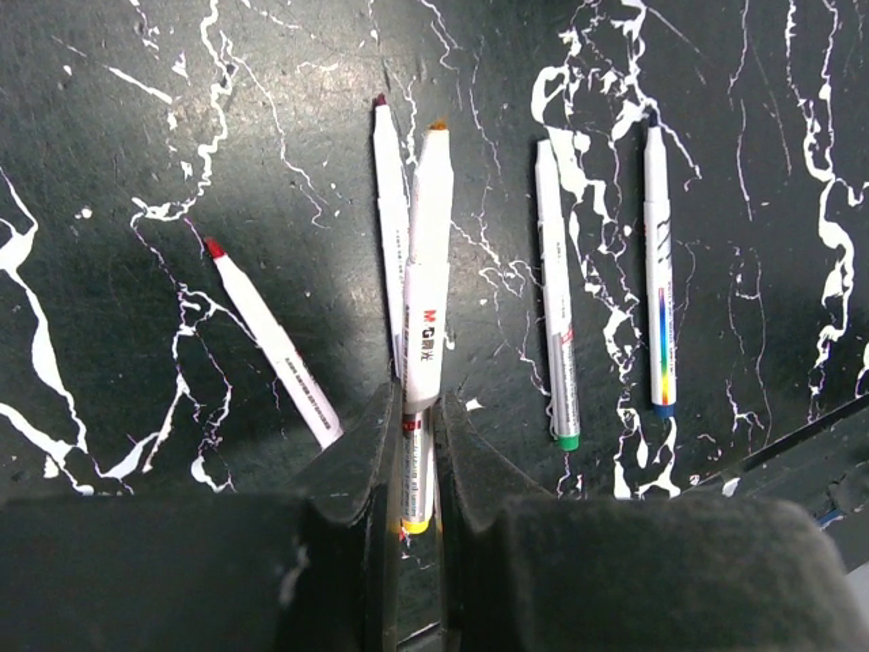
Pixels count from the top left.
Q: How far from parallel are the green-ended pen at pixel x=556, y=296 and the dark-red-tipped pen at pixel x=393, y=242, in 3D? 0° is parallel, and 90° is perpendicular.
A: 6 degrees
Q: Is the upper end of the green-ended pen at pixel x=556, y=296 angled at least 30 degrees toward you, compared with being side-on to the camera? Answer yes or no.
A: no
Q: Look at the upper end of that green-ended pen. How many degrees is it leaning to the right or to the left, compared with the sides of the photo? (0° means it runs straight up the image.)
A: 4 degrees left
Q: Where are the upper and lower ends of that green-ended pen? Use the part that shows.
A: x=544, y=140 and x=568, y=450
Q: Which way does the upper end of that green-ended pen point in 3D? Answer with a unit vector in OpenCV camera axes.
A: [-0.14, -0.95, -0.27]
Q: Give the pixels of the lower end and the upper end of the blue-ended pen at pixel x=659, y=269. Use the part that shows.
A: x=665, y=415 and x=652, y=118
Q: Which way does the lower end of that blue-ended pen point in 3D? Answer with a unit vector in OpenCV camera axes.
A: [0.16, 0.95, 0.27]
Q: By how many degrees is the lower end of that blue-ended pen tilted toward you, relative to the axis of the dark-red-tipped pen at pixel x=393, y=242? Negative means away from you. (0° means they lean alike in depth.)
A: -4
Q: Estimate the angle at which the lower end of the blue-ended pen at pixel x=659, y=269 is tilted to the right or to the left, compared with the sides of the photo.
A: 2 degrees right
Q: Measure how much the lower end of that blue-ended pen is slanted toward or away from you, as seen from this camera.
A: 14 degrees away
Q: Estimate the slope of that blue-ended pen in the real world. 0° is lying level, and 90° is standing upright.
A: 2 degrees
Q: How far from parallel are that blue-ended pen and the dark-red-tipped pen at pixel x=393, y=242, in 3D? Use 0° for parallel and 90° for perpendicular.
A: 7 degrees
